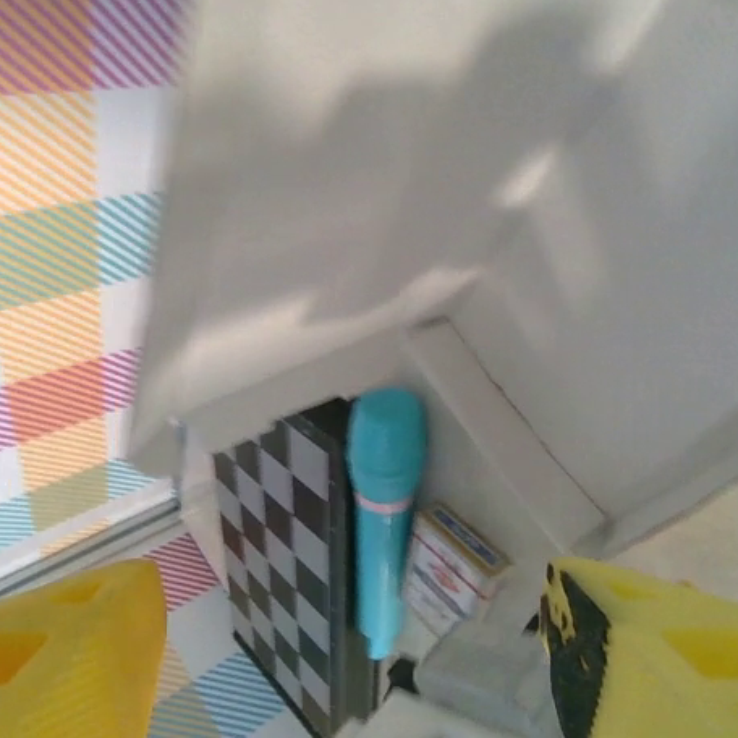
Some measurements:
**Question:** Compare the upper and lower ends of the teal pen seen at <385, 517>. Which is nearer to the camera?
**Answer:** upper

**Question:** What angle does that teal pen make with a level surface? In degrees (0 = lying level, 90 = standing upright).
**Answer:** 4°

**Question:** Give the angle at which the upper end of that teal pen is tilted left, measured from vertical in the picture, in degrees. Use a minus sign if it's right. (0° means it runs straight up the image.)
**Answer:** -3

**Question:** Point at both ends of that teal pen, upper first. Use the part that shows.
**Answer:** <392, 387> and <377, 661>

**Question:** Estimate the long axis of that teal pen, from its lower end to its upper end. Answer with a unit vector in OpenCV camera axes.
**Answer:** x=0.02, y=-0.82, z=-0.57

